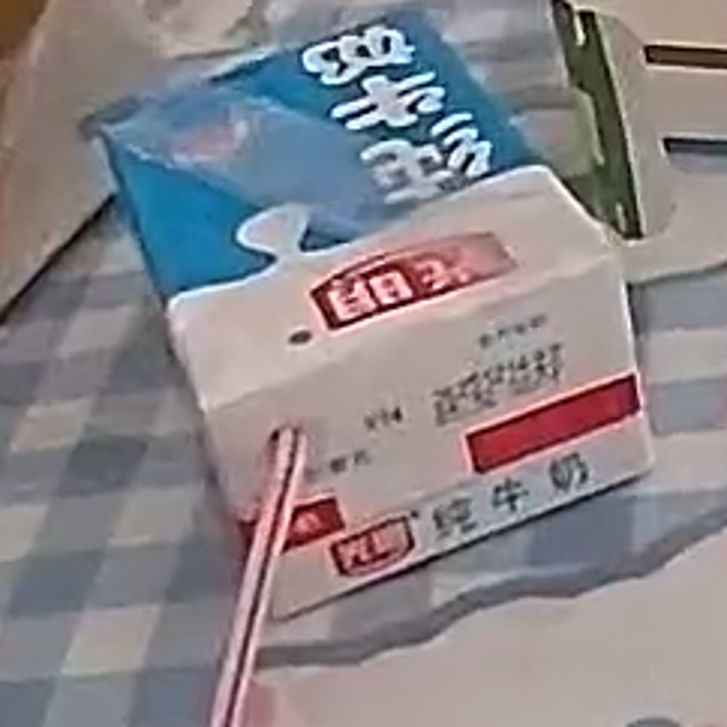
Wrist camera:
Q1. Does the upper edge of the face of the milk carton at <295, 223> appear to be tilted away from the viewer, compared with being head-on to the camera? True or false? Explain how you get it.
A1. Normal (right, down, forward): x=-0.24, y=-0.80, z=-0.55
Result: True.

